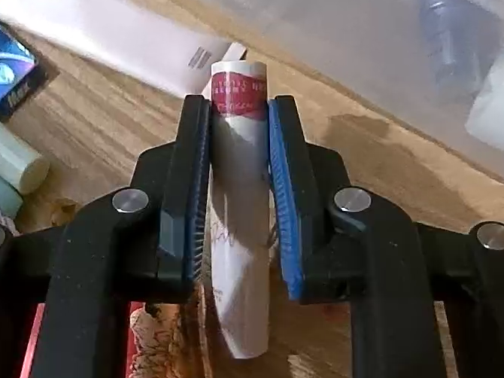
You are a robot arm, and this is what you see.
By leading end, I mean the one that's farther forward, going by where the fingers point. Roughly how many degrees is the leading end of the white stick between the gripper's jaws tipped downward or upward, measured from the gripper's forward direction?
upward by 63 degrees
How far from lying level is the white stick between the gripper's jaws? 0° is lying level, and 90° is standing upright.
27 degrees
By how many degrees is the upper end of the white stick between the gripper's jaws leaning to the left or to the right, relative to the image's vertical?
to the left by 1 degree
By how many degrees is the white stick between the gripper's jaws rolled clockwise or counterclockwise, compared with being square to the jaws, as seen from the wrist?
counterclockwise by 2 degrees
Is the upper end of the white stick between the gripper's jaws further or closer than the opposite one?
closer
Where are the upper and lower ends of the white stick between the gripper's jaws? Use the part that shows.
(236, 61) and (243, 358)
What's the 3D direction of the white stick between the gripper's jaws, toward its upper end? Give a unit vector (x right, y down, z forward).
[-0.02, -0.98, -0.19]
